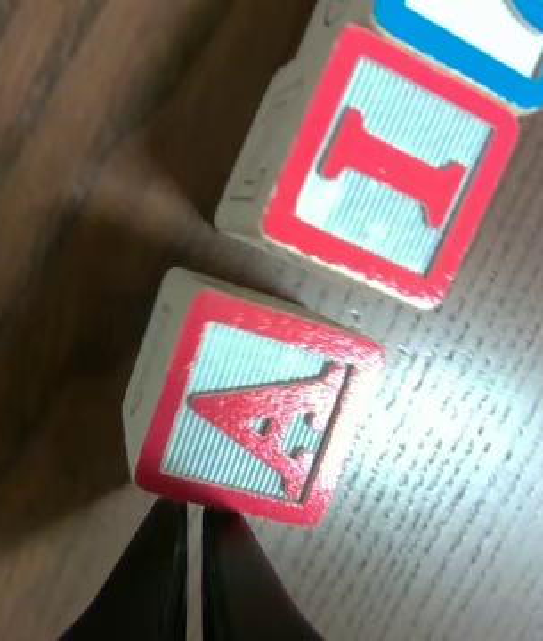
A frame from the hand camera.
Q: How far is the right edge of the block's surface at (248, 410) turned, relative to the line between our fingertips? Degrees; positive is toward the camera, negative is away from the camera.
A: -7
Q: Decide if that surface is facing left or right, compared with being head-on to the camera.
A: Right.
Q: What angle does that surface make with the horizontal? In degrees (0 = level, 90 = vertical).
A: 4°.
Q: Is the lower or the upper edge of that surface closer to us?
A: Upper.
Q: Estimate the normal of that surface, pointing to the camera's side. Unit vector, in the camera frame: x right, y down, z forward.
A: x=0.26, y=0.13, z=-0.96
